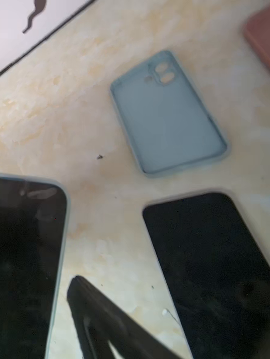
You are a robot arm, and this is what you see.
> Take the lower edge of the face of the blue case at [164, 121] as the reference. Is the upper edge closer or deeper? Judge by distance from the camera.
Deeper
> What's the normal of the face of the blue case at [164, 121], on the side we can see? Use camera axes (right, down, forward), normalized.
x=-0.26, y=-0.26, z=-0.93
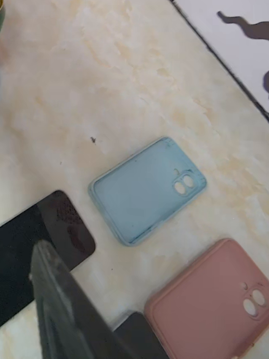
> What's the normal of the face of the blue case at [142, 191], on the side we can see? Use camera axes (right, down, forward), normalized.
x=0.56, y=-0.28, z=-0.78
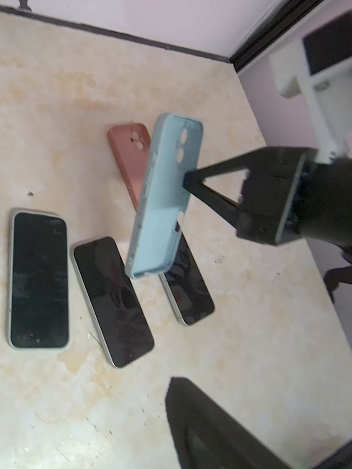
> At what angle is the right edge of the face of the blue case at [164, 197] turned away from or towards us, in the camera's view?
56° away
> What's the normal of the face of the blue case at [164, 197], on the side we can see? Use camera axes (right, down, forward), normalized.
x=0.83, y=0.26, z=-0.49
